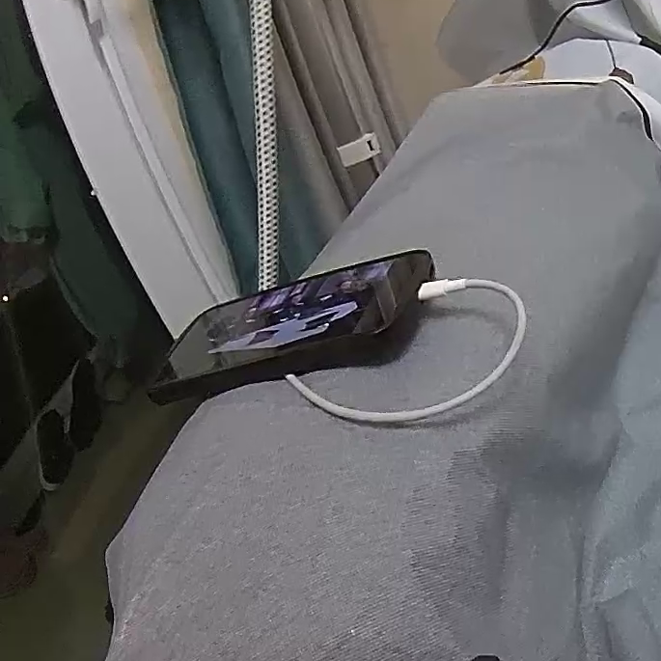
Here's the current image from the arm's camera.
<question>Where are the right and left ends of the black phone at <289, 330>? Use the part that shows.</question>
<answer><440, 291> and <144, 379></answer>
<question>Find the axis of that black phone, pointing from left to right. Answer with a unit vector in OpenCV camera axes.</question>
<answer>[0.87, -0.20, -0.45]</answer>
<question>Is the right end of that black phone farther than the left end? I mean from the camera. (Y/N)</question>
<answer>N</answer>
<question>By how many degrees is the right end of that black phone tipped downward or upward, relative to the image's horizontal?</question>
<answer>16° upward</answer>
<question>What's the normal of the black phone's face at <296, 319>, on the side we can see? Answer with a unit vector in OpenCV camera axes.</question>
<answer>[-0.41, -0.80, -0.43]</answer>
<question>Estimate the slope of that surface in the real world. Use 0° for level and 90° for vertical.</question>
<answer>3°</answer>
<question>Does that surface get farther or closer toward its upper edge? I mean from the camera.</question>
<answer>farther</answer>
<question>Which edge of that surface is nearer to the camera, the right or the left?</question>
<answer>the right edge</answer>
